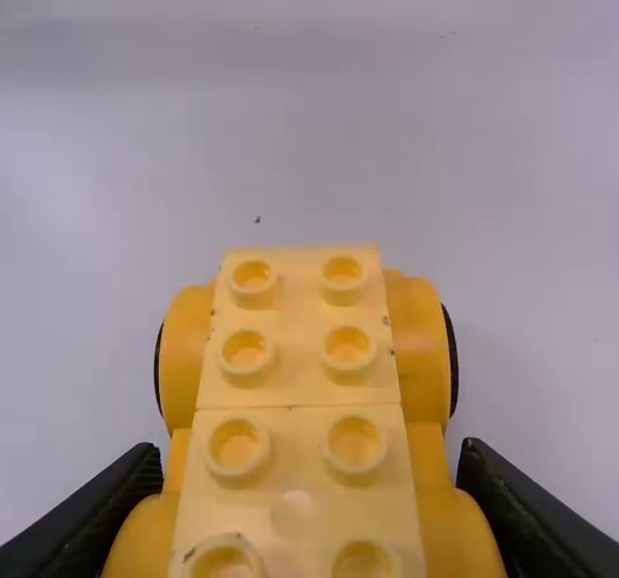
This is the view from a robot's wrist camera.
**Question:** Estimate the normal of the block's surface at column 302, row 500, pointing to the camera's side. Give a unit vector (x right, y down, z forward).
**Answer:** (-0.01, -0.67, -0.75)

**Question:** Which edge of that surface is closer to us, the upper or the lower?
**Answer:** The lower edge

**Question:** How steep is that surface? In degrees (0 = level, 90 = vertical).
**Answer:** 2°

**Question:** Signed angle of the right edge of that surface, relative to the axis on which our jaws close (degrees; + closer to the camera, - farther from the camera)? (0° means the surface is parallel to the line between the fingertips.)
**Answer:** 0

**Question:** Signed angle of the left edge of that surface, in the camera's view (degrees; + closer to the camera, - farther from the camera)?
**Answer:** -1

